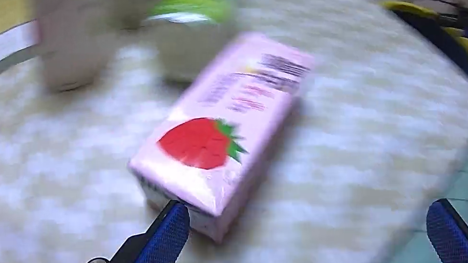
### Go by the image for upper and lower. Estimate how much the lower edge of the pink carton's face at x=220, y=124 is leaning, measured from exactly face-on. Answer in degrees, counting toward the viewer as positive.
39

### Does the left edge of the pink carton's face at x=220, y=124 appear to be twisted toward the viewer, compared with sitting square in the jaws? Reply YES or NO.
YES

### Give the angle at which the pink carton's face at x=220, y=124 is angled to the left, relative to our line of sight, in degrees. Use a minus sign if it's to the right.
0

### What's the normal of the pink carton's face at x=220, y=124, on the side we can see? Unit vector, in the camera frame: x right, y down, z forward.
x=0.03, y=-0.61, z=-0.79

